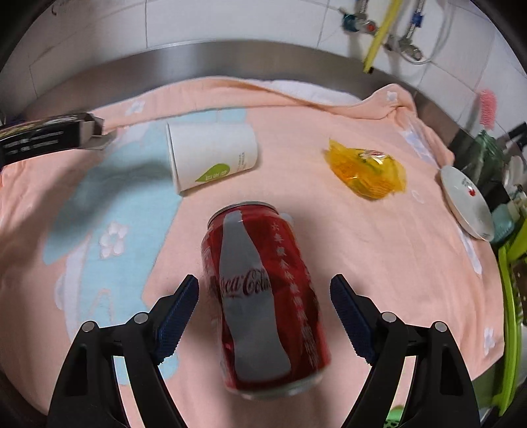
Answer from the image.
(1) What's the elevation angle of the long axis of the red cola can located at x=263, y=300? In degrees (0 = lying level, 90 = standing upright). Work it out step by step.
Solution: Ends: lower x=286, y=396; upper x=243, y=202
Axis, upper to lower (right, down, forward): [0.21, 0.82, -0.53]
Up: [0.11, -0.56, -0.82]
Result: 0 deg
